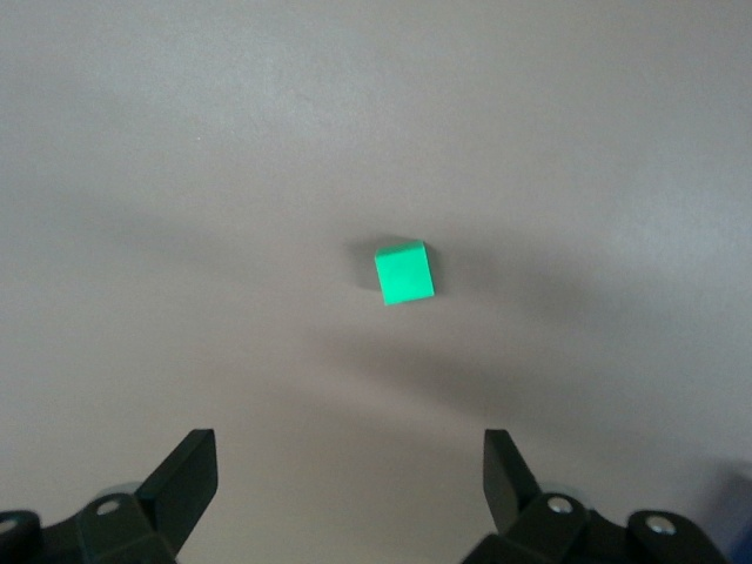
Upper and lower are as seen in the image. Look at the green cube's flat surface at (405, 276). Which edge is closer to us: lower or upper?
Upper
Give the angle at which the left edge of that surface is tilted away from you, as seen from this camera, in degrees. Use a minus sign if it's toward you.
2
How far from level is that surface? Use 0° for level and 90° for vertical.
1°
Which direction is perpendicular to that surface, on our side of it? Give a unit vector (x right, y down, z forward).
(-0.10, 0.22, -0.97)
